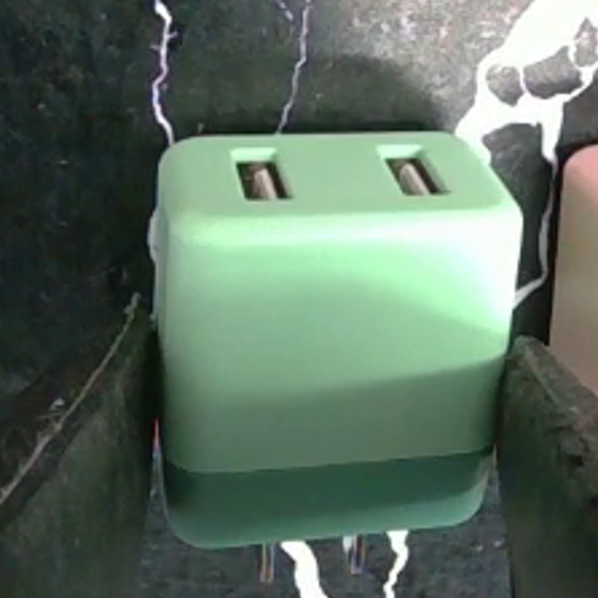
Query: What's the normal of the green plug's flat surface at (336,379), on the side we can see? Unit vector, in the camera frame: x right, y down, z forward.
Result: (0.17, 0.37, -0.91)
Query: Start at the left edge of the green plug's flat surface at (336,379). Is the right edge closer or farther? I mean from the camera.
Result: farther
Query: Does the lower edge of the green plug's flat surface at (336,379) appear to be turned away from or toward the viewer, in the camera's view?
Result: away
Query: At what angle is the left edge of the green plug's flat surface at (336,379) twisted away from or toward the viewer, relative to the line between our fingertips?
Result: 12 deg toward
